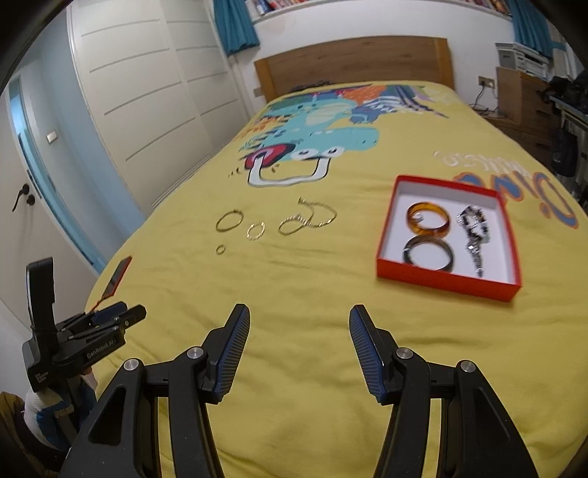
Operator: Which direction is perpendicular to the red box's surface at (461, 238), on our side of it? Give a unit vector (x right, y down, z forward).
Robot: [-0.28, -0.69, -0.66]
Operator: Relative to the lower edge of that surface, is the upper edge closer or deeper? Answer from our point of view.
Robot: deeper
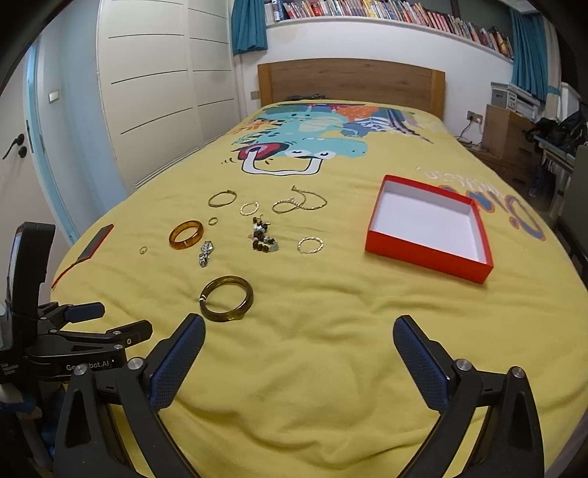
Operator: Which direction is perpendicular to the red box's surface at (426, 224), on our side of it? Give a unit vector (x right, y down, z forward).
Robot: [-0.09, -0.75, -0.65]
